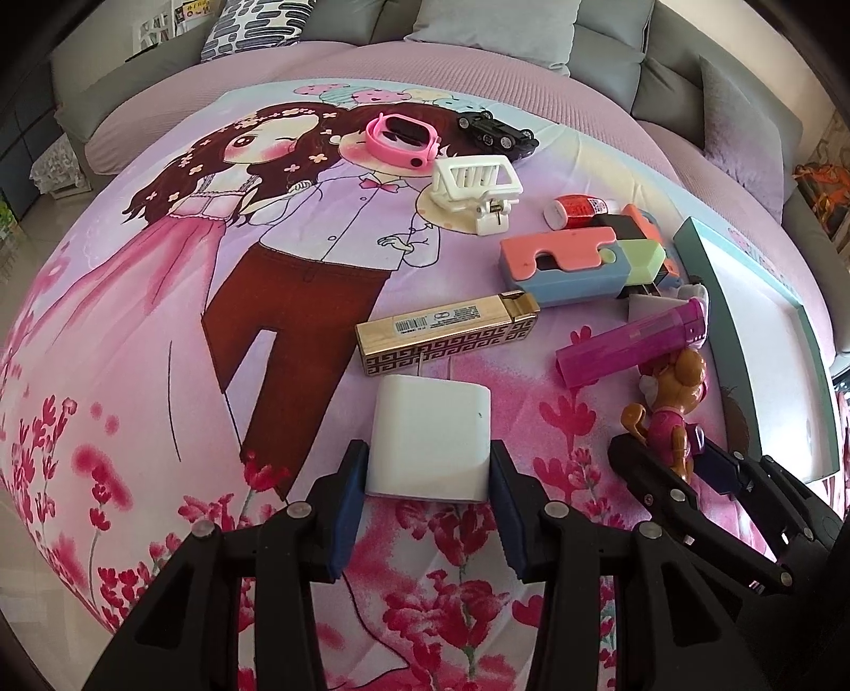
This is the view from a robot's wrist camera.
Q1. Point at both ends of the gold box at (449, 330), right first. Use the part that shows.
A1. (539, 309) and (359, 353)

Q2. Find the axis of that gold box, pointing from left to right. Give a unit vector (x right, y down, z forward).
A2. (0.94, -0.24, 0.23)

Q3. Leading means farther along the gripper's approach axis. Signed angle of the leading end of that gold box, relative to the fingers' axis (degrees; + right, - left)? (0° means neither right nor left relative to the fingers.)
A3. 75

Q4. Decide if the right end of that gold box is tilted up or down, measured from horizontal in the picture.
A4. Up

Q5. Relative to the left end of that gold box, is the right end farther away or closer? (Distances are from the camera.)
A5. Farther away

